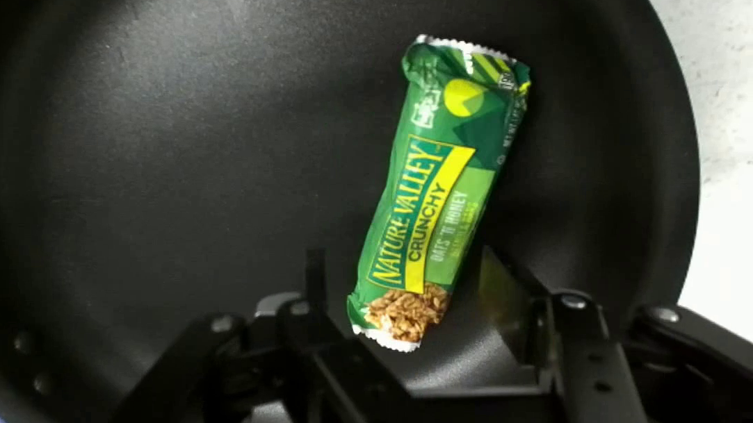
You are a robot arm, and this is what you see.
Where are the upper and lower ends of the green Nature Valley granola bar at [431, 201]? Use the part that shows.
[482, 46] and [384, 346]
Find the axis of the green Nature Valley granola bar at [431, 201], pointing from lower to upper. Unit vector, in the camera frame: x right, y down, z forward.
(0.24, -0.88, -0.41)
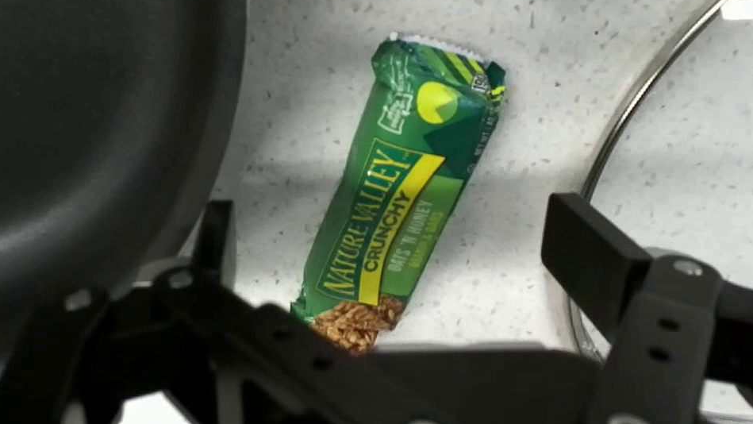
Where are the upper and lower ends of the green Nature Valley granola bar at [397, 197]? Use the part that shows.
[464, 51] and [330, 341]
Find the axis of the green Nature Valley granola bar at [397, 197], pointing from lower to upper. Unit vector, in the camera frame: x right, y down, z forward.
(0.37, -0.82, -0.44)
